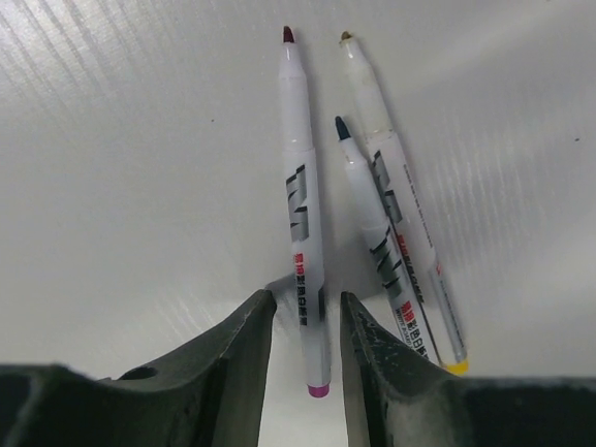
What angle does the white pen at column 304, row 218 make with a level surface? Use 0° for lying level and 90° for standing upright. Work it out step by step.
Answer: Ends: upper column 288, row 27; lower column 319, row 397
Axis, lower to upper (right, down, forward): [-0.08, -0.95, -0.32]
Up: [-0.02, 0.38, -0.92]
Result: 4°.
